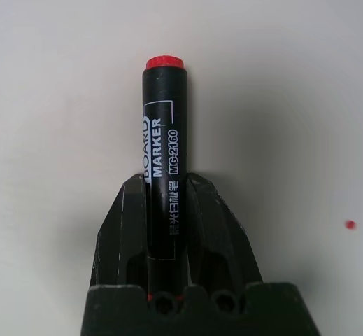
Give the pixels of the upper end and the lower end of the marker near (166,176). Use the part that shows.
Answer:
(161,56) and (171,299)
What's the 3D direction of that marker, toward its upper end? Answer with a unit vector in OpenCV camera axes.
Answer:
(-0.04, -1.00, 0.02)
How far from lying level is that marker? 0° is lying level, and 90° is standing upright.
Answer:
1 deg
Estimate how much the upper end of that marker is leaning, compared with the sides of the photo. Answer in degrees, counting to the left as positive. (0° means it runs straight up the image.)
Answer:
2
